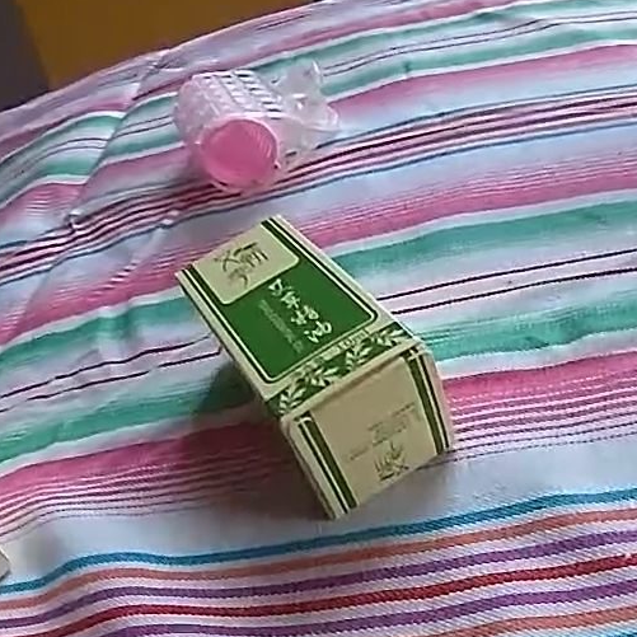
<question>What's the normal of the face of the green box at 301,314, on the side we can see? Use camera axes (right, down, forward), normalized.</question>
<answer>[-0.34, -0.73, -0.60]</answer>
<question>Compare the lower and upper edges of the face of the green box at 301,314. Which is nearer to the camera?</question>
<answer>The lower edge.</answer>
